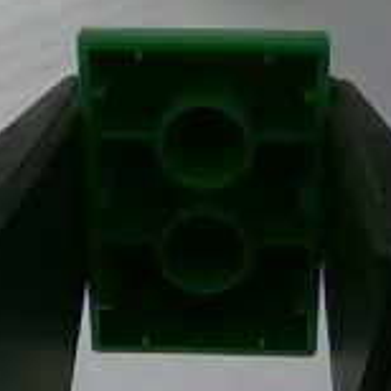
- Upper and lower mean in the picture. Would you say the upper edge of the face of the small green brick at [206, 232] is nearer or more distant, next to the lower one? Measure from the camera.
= nearer
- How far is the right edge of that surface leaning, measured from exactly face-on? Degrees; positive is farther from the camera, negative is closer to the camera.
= -5
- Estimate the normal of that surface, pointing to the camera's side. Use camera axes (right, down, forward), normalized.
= (-0.09, 0.38, -0.92)
